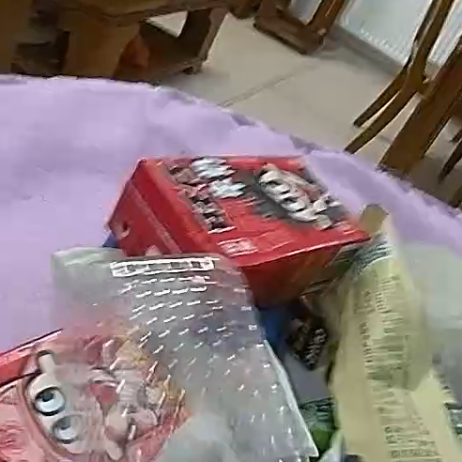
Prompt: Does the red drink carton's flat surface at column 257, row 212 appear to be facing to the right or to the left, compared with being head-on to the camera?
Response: right

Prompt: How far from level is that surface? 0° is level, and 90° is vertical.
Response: 6 deg

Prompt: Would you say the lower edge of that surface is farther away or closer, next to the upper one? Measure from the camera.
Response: closer

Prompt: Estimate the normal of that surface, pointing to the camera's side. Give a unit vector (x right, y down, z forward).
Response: x=0.32, y=-0.75, z=-0.58

